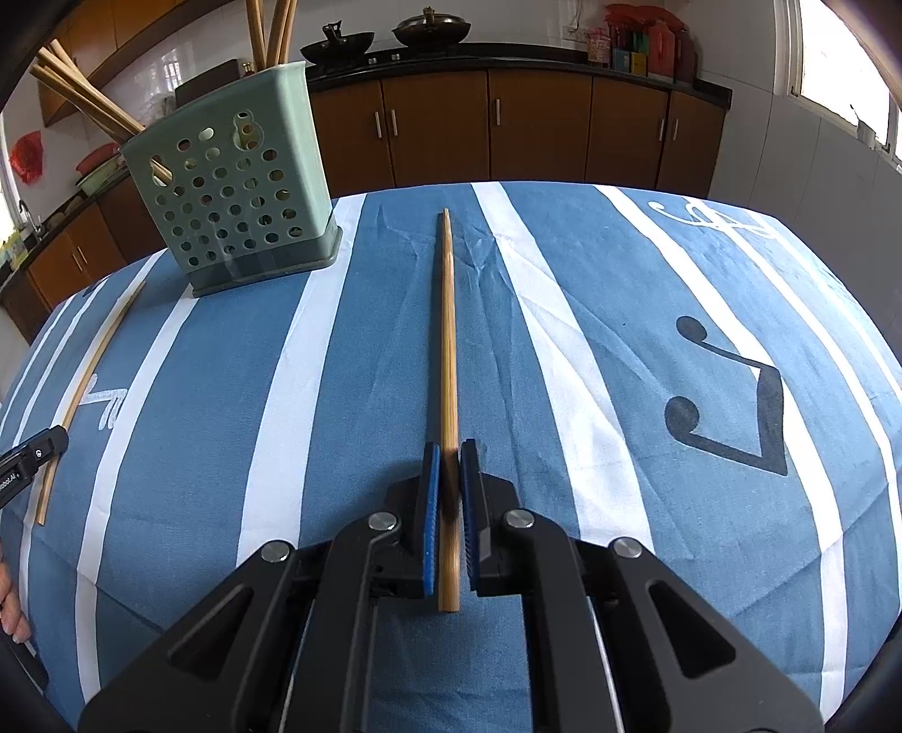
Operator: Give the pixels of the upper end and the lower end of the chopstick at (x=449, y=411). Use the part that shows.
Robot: (x=447, y=208) and (x=451, y=612)
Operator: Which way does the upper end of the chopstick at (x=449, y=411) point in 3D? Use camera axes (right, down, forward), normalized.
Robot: (-0.01, -0.77, 0.64)
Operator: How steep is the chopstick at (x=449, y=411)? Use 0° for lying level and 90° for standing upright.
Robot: 0°
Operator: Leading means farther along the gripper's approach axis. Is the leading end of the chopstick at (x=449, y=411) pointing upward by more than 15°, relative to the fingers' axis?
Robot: yep
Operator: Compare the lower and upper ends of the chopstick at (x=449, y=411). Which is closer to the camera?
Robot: the lower end
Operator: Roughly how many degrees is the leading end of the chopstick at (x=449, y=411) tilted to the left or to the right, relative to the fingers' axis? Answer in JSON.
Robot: {"direction": "left", "degrees": 1}
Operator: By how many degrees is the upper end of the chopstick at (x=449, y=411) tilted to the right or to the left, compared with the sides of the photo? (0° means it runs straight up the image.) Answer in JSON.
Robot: {"direction": "left", "degrees": 1}
